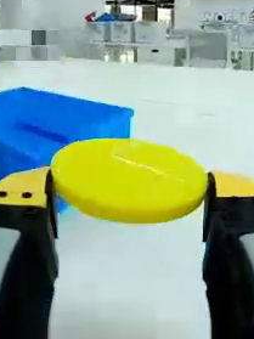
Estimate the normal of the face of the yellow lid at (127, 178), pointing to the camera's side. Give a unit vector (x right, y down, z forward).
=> x=0.04, y=-0.83, z=-0.55
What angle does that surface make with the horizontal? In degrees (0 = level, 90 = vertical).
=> 2°.
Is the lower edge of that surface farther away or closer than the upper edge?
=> Closer.
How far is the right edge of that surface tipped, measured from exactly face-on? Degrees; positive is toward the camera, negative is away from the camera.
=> -4
